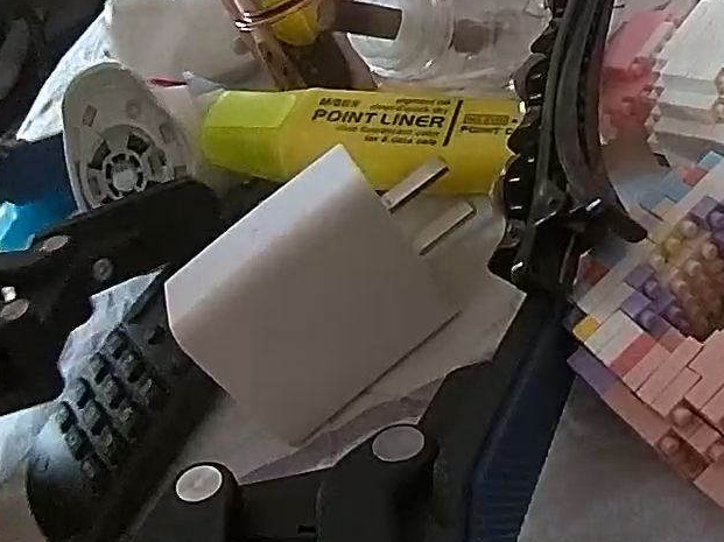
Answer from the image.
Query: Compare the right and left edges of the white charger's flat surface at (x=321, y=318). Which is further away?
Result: right
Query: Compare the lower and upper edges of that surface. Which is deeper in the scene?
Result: lower
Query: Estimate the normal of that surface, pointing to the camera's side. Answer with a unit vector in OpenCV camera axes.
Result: [0.19, 0.42, -0.89]
